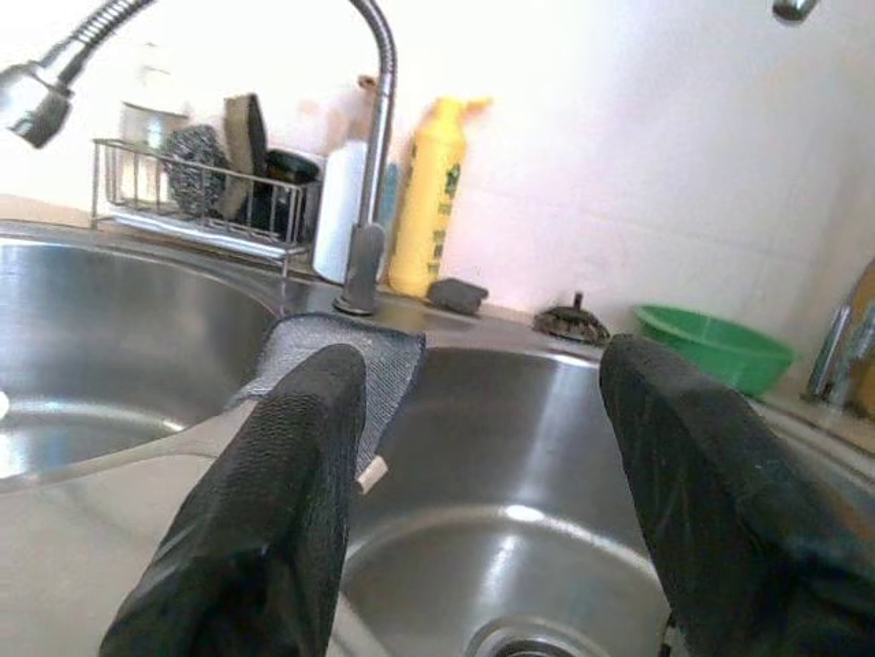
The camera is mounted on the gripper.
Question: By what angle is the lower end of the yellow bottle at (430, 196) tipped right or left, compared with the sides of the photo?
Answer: 13 deg left.

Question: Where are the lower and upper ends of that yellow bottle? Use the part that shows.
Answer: (407, 294) and (453, 91)

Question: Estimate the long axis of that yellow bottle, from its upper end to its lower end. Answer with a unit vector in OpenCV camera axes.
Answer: [-0.23, 0.95, 0.19]

